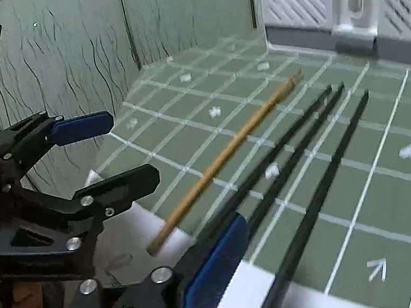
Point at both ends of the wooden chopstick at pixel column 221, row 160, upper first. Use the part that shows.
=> column 301, row 71 and column 149, row 253
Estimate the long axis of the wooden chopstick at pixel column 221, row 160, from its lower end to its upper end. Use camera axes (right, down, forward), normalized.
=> x=0.62, y=-0.67, z=0.41
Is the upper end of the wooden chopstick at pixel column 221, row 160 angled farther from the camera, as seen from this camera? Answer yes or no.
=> yes
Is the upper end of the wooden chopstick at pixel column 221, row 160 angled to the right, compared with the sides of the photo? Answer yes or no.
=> yes
